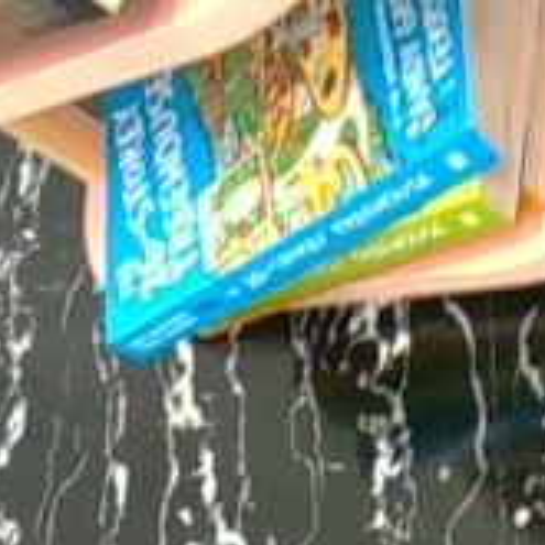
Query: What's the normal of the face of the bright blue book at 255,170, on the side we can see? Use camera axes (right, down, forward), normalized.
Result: x=-0.70, y=-0.38, z=-0.60
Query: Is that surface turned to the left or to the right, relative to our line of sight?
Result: Left.
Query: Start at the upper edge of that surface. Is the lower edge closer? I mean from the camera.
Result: Yes.
